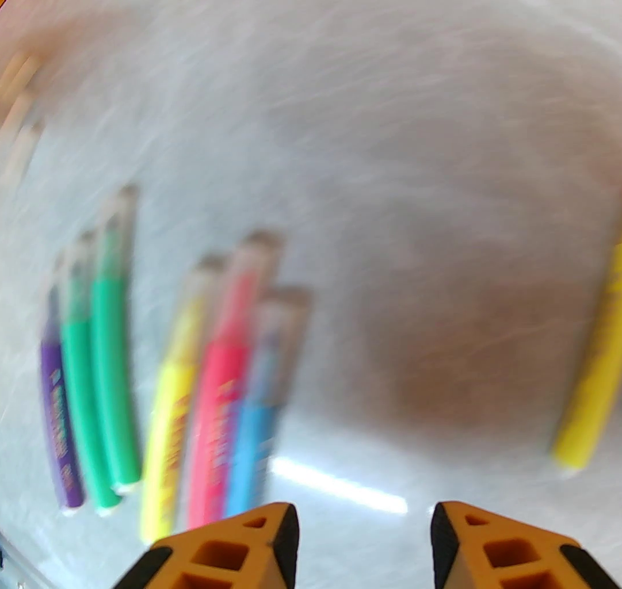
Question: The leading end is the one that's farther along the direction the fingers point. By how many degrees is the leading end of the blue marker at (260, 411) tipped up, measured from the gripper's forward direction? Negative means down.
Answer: 54

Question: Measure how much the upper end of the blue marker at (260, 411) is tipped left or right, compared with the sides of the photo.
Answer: right by 11°

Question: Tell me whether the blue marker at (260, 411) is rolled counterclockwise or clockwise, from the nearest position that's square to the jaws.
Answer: clockwise

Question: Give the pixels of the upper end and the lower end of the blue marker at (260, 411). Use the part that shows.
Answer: (284, 301) and (241, 520)

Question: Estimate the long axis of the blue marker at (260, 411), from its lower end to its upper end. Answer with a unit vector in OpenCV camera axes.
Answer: x=0.23, y=-0.96, z=0.18

